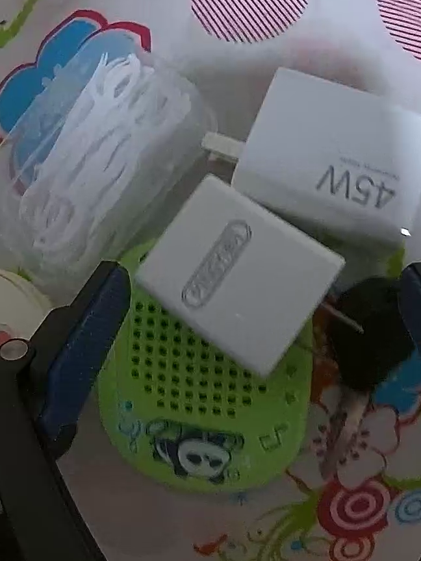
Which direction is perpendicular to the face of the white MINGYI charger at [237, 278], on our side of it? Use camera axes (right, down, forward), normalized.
x=-0.21, y=-0.04, z=-0.98

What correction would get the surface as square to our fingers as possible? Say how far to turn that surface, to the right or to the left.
turn it to the right by 6 deg

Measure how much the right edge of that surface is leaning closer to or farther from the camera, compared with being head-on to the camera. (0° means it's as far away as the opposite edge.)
closer to the camera by 9 deg

